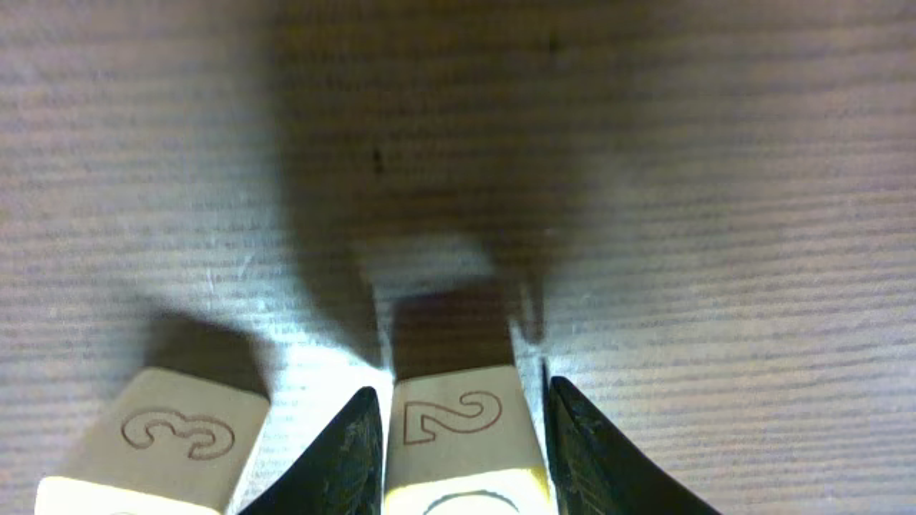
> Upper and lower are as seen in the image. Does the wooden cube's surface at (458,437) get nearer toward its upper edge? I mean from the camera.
Nope
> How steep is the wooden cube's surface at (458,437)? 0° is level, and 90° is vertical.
87 degrees
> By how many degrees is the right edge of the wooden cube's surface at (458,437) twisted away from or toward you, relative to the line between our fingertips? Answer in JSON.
{"direction": "toward", "degrees": 6}
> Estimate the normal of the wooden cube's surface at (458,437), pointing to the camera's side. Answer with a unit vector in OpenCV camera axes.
x=-0.11, y=-0.90, z=-0.42
